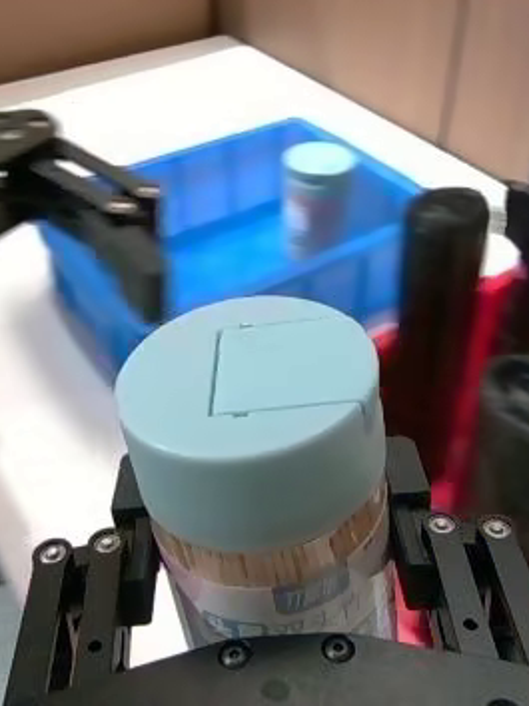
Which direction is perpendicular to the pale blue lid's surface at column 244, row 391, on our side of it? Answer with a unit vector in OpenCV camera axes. x=-0.13, y=-0.81, z=-0.58
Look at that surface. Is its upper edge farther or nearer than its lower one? farther
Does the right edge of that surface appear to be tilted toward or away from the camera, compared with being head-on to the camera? toward the camera
